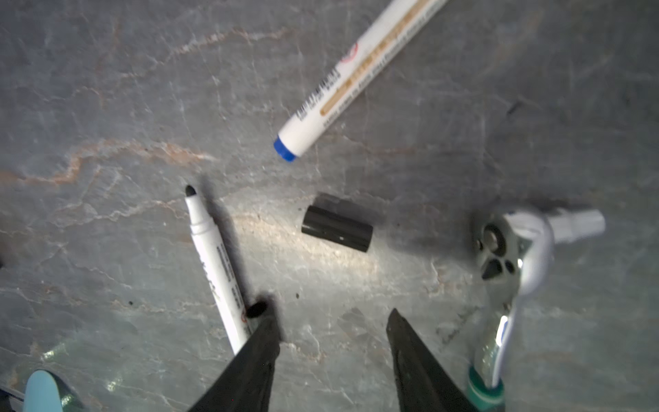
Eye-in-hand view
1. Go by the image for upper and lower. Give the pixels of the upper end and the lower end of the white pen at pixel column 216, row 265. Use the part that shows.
column 190, row 184 and column 244, row 349
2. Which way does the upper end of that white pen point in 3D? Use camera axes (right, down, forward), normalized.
(-0.20, -0.95, -0.25)
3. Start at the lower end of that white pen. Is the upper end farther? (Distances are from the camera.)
No
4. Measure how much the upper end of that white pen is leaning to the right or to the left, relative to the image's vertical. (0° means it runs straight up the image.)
To the left by 18 degrees
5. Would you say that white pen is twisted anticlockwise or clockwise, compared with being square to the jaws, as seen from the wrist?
Anticlockwise
